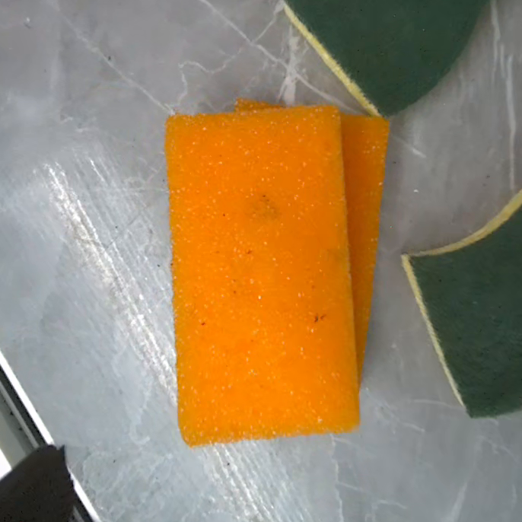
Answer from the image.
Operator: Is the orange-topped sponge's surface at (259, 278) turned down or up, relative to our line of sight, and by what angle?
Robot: 5° down
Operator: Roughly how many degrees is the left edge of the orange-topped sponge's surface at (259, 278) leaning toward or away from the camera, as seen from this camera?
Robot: 4° away from the camera
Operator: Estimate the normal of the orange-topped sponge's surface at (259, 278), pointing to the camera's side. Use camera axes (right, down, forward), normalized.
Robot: x=-0.07, y=0.06, z=-1.00
